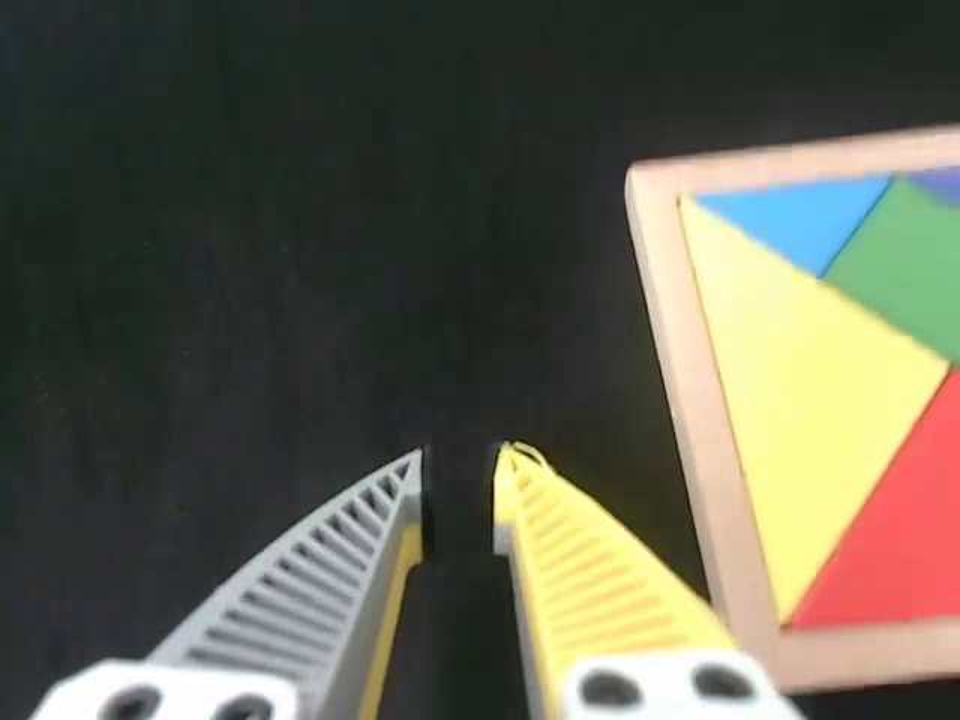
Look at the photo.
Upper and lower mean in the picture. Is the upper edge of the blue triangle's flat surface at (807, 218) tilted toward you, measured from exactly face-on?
no
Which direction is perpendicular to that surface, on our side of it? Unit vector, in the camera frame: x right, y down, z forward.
x=0.01, y=-0.28, z=-0.96
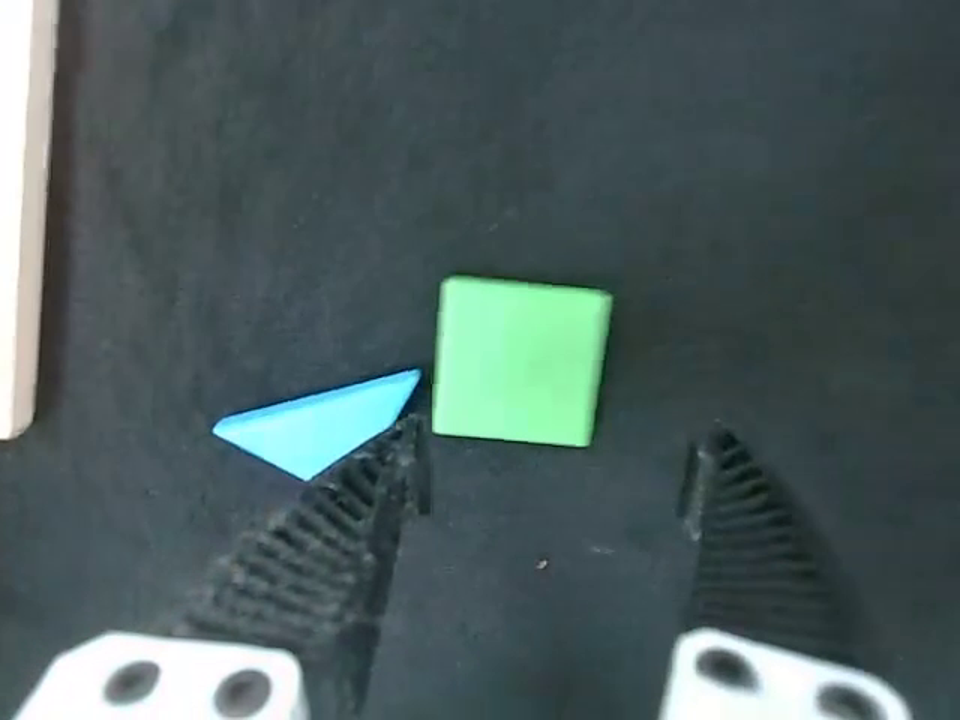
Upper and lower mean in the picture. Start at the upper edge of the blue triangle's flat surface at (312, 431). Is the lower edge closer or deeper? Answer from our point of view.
deeper
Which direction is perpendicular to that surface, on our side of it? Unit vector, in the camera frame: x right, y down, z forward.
x=-0.07, y=0.26, z=-0.96
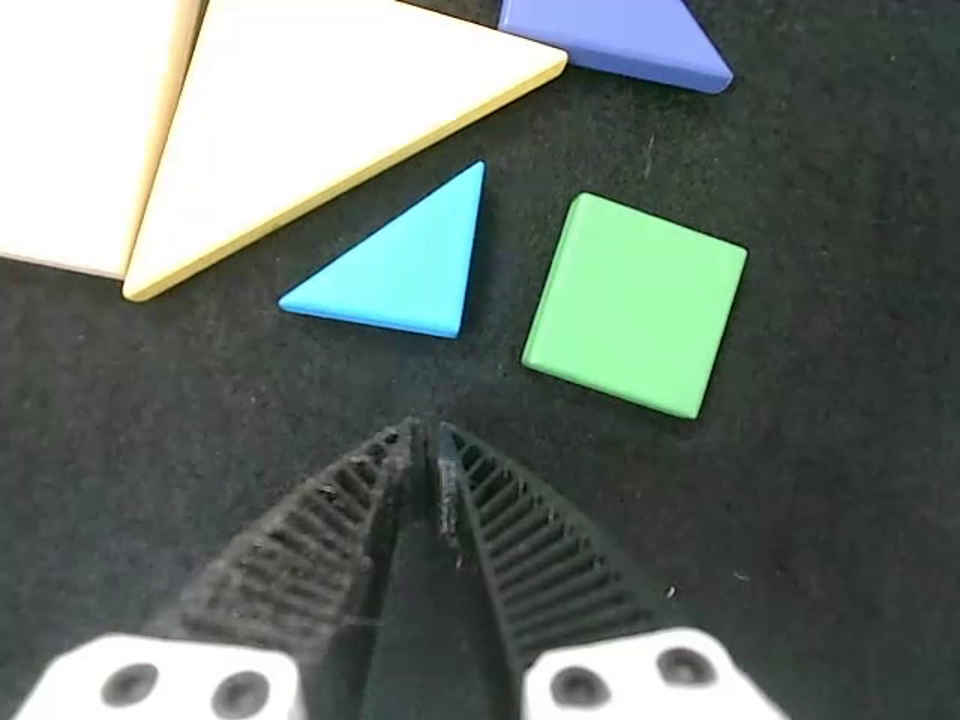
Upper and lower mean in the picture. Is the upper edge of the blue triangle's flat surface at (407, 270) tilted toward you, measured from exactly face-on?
no
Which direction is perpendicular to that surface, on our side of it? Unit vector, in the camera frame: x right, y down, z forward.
x=0.07, y=-0.10, z=-0.99
